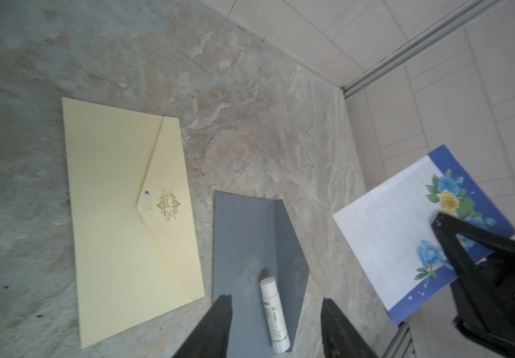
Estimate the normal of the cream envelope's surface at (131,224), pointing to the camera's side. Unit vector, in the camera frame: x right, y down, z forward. x=0.59, y=-0.27, z=-0.76
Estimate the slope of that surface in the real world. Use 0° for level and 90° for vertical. 0°
